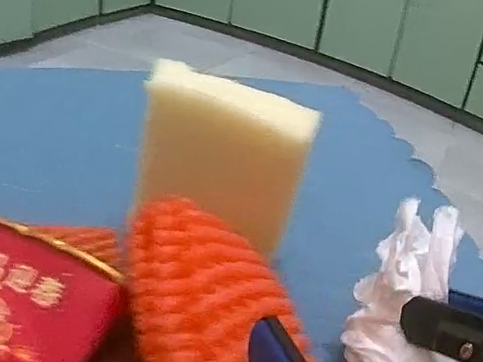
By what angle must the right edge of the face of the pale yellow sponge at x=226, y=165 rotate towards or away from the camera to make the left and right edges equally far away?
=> Turn it away from the camera by 21°.
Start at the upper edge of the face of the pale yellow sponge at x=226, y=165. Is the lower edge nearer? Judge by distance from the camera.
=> No.
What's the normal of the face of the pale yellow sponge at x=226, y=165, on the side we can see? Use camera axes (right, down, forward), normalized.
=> [-0.30, 0.44, -0.85]
